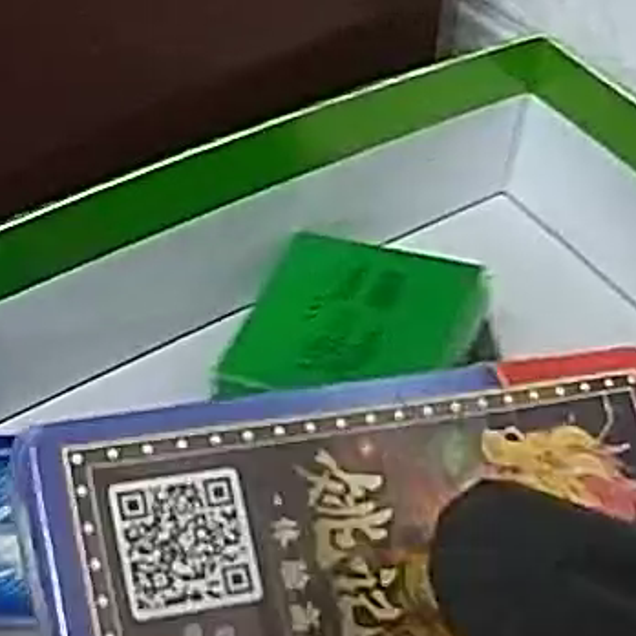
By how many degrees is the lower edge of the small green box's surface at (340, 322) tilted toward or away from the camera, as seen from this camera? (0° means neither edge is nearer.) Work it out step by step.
Normal (right, down, forward): [-0.11, -0.67, -0.73]
Result: Toward by 42°.
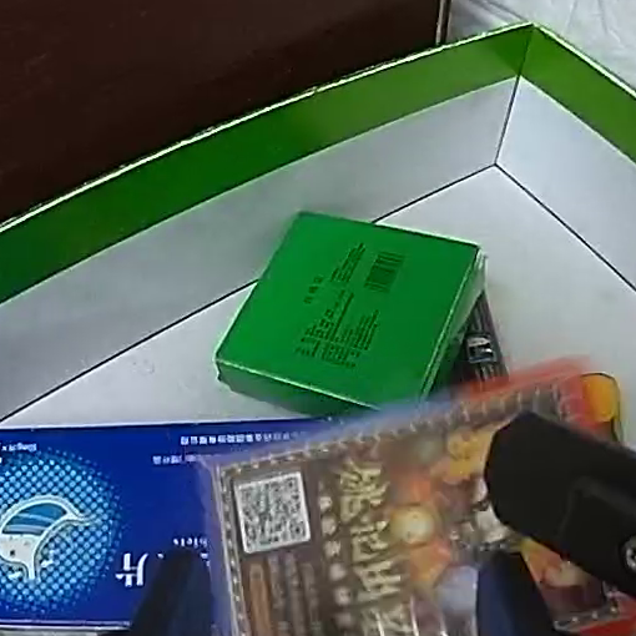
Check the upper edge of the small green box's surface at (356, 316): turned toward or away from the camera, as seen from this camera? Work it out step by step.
Normal (right, down, forward): [-0.16, -0.57, -0.81]
Result: Away.
